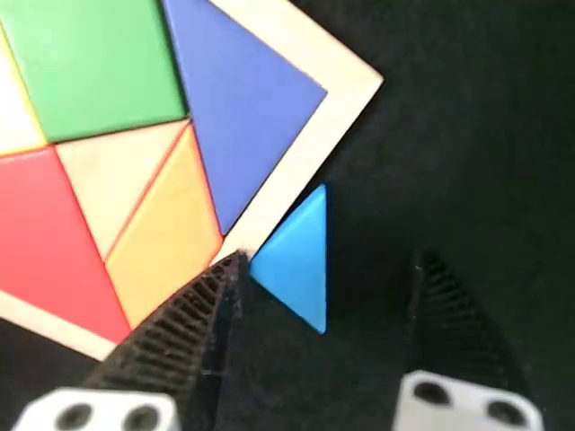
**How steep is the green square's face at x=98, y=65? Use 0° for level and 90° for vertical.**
0 deg

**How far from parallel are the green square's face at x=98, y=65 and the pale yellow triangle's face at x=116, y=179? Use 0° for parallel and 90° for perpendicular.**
1 deg

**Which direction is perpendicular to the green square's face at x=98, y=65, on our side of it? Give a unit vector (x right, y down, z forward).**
x=0.01, y=0.37, z=-0.93

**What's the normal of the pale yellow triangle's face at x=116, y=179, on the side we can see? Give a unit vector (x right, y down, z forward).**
x=0.01, y=0.36, z=-0.93

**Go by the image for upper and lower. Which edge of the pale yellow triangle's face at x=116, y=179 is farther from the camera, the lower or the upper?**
The lower edge

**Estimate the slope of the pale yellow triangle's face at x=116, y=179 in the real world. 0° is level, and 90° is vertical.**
1 deg

